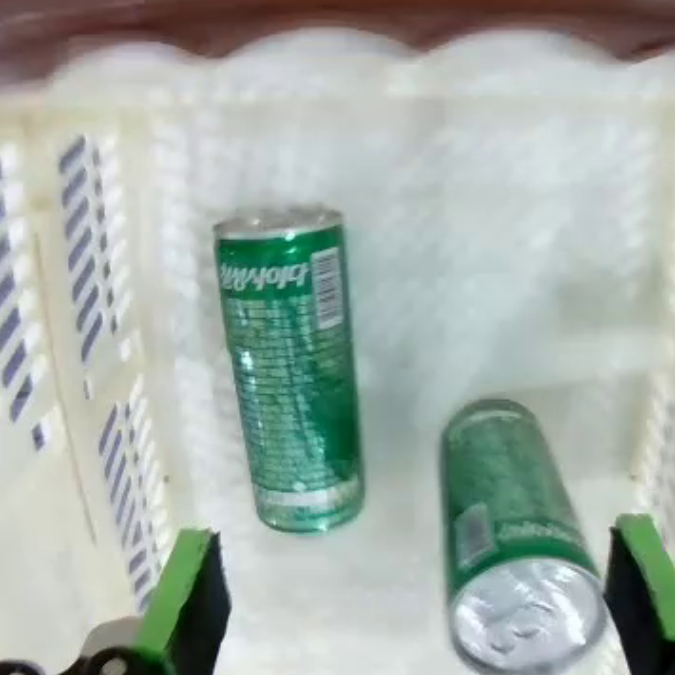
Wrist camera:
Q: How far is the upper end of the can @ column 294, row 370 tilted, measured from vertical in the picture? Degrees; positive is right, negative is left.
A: -8
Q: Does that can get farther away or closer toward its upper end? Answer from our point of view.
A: closer
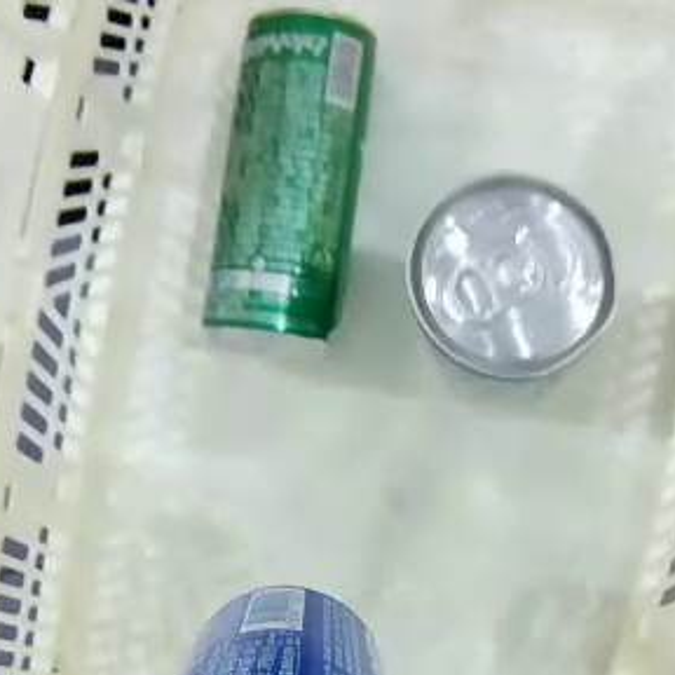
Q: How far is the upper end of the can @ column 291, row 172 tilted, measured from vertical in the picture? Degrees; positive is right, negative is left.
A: 8
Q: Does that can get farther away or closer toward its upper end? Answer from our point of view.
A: farther away
